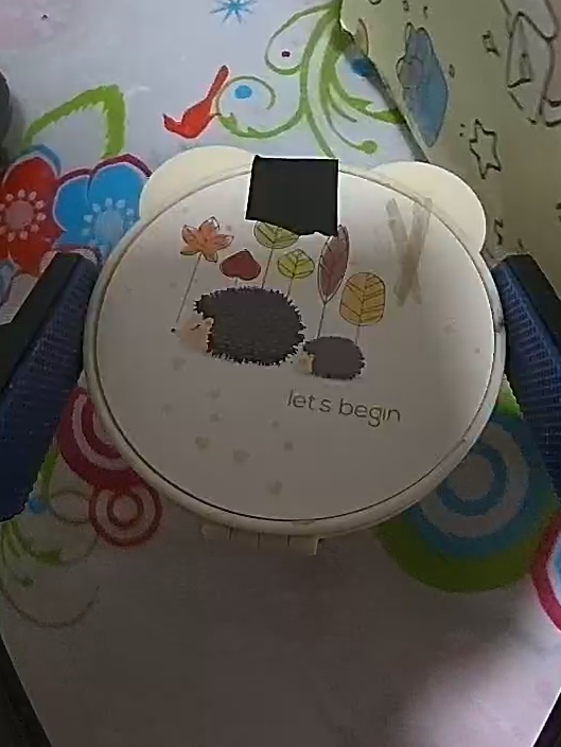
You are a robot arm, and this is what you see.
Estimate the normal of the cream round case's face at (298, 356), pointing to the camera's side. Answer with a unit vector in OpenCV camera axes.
[-0.05, -0.36, -0.93]
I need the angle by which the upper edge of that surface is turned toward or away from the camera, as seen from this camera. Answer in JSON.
{"direction": "away", "degrees": 23}
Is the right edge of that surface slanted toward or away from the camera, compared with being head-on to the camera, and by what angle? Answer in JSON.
{"direction": "toward", "degrees": 2}
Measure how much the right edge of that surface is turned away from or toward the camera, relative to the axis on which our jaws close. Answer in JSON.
{"direction": "toward", "degrees": 2}
